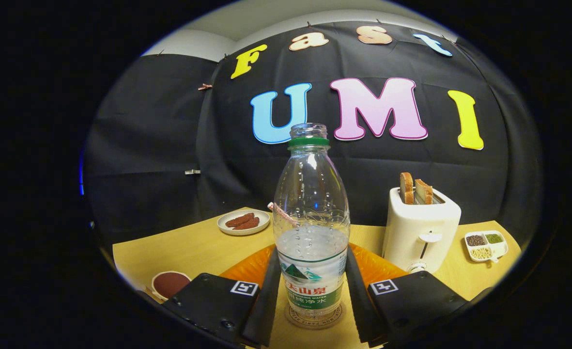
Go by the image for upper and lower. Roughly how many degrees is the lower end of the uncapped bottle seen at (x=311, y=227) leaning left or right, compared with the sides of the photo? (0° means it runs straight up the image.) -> 1 degree right.
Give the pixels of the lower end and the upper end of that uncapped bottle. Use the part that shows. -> (x=313, y=327) and (x=310, y=123)
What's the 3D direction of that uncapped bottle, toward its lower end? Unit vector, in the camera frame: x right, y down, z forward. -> x=0.00, y=0.99, z=-0.10
